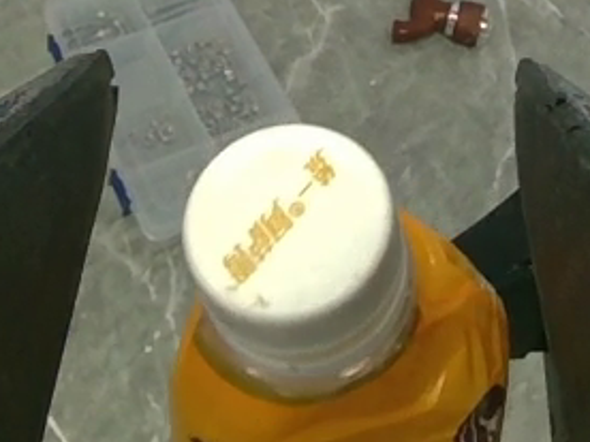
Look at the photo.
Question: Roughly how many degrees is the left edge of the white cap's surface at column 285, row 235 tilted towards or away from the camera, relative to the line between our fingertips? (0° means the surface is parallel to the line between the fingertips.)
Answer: 2 deg away

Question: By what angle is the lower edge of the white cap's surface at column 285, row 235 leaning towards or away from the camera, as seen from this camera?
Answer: 14 deg towards

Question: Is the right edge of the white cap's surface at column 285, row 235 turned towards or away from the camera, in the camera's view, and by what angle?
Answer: 5 deg towards

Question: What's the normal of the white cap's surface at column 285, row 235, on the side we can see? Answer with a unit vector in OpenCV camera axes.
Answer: (-0.08, -0.25, -0.97)

